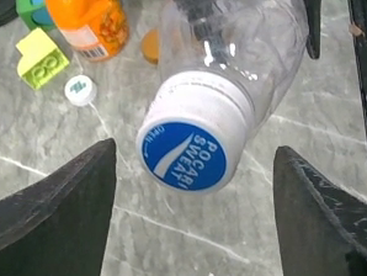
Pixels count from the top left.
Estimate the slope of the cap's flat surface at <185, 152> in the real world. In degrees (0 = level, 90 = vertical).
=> 55 deg
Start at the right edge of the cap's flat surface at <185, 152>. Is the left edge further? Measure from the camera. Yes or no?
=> yes
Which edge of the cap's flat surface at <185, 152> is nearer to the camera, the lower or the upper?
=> the upper edge
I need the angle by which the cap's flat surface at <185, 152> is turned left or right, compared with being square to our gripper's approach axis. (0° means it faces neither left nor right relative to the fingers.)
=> 11 deg left
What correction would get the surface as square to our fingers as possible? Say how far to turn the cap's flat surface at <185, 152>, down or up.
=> turn it 23 deg down
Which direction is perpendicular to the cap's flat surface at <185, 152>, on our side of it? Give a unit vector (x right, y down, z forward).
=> [-0.24, 0.52, -0.82]
